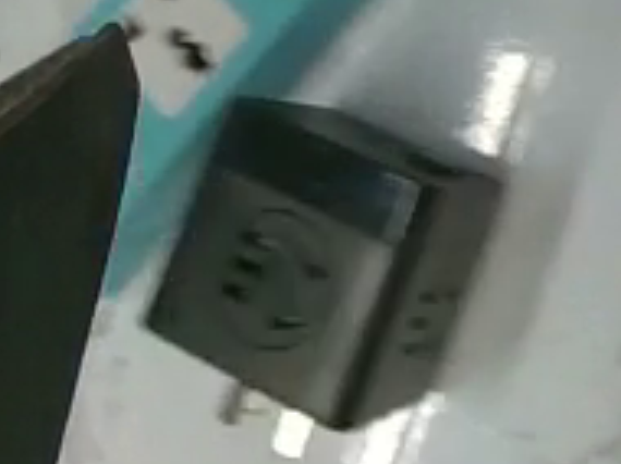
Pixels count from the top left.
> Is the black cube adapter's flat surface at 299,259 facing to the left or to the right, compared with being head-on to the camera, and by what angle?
To the left by 26°
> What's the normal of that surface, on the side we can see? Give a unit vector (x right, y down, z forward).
[-0.43, 0.02, -0.90]
